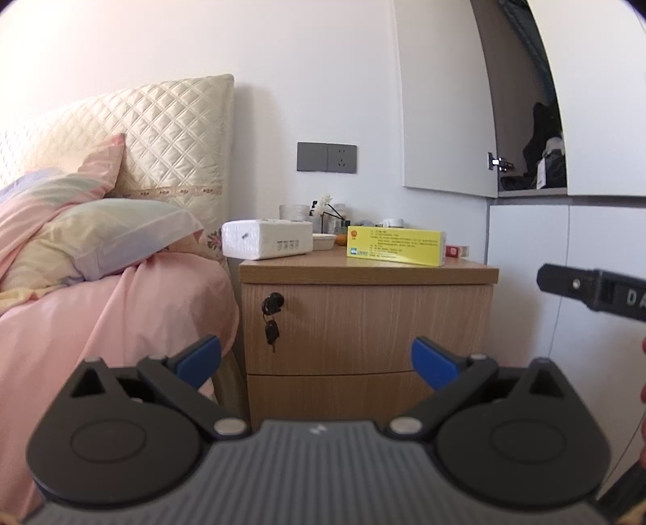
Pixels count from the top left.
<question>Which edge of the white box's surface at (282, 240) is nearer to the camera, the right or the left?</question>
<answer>Left</answer>
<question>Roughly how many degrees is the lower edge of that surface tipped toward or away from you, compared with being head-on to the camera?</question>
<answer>2° away</answer>
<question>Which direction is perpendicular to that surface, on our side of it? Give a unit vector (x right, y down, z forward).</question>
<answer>(0.84, 0.07, -0.54)</answer>
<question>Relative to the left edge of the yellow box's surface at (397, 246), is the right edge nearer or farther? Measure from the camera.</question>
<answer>Nearer</answer>
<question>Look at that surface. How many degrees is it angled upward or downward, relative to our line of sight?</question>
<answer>2° down</answer>
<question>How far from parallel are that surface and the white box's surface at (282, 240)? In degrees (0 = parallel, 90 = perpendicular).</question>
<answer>88°</answer>
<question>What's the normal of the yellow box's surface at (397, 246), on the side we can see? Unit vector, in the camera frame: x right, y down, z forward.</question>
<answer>(-0.58, 0.09, -0.81)</answer>
